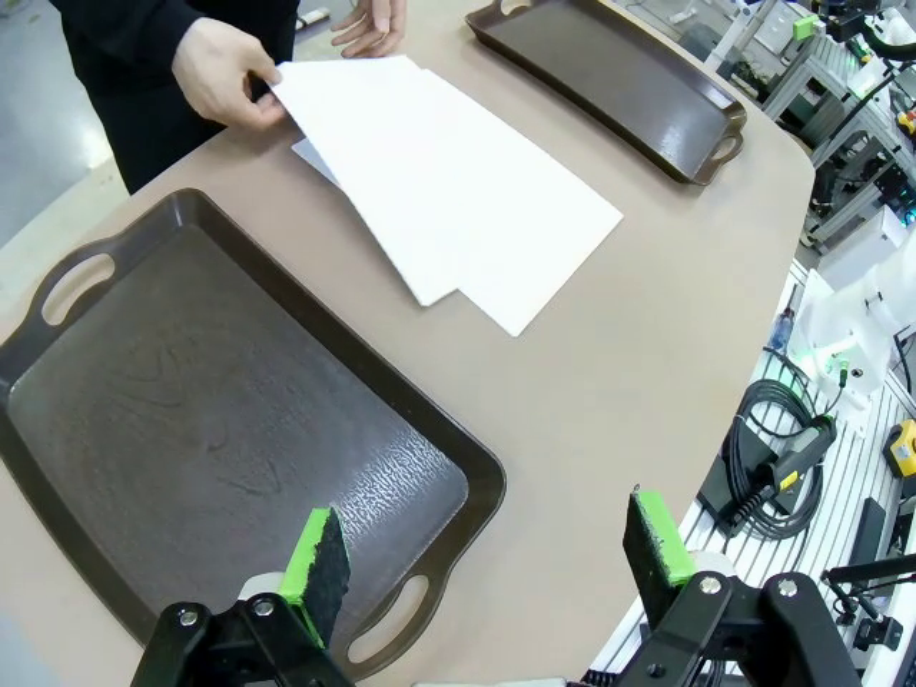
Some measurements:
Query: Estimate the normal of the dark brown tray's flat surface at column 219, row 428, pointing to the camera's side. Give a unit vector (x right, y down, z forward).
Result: [0.22, -0.38, -0.90]
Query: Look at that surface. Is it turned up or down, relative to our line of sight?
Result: up
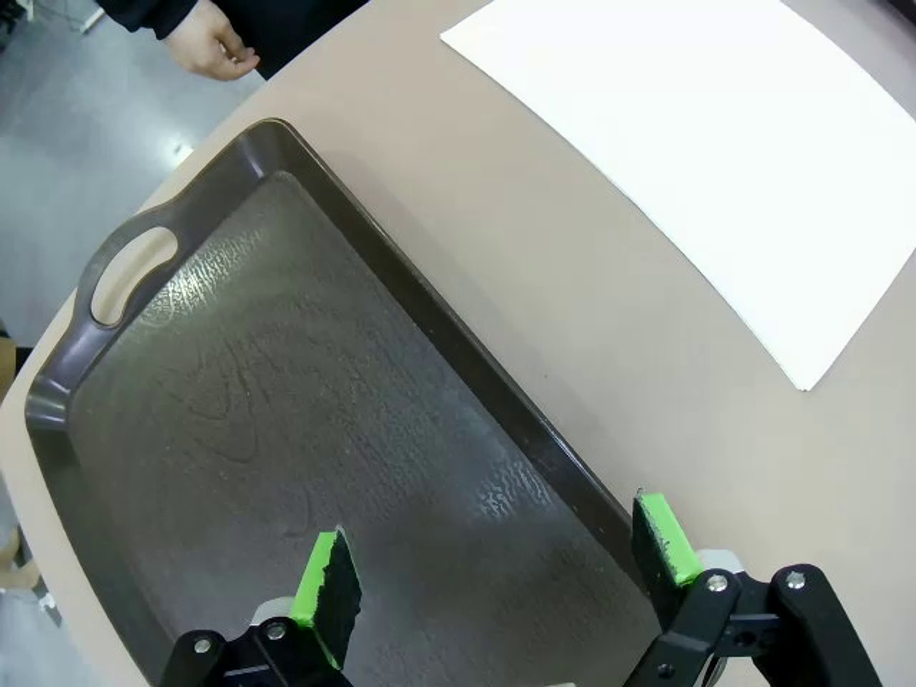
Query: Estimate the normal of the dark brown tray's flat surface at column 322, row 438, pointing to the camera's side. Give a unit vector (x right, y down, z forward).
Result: [-0.17, -0.16, -0.97]
